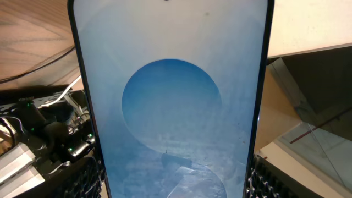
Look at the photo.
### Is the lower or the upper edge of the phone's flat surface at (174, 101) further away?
The lower edge

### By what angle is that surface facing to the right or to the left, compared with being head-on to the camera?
To the left by 2 deg

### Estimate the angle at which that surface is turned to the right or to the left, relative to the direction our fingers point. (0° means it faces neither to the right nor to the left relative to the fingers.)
To the left by 1 deg

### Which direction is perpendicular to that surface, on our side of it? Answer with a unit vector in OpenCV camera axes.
(-0.03, 0.31, -0.95)

